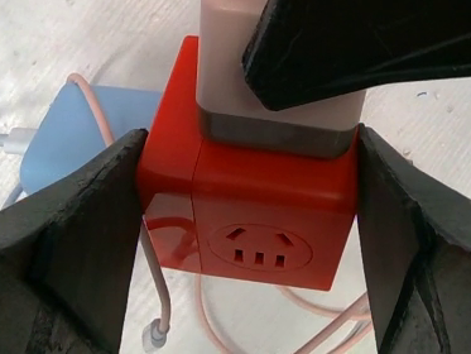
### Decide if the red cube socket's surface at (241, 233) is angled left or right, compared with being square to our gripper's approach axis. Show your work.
Normal (right, down, forward): (-0.19, 0.81, -0.56)
Fingers: (0.04, -0.88, 0.47)
Result: left

